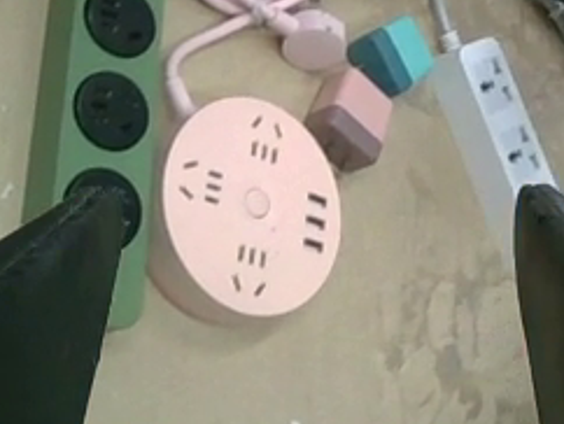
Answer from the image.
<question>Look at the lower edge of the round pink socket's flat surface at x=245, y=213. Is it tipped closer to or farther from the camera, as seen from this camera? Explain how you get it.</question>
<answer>Normal (right, down, forward): [0.63, -0.19, -0.76]
Result: Closer</answer>
